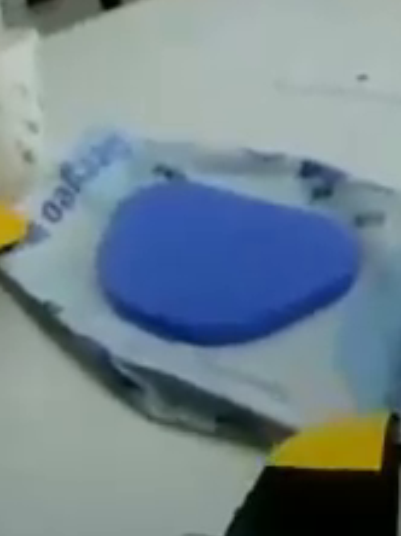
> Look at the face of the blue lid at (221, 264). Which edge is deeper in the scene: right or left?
left
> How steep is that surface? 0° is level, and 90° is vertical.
1 deg
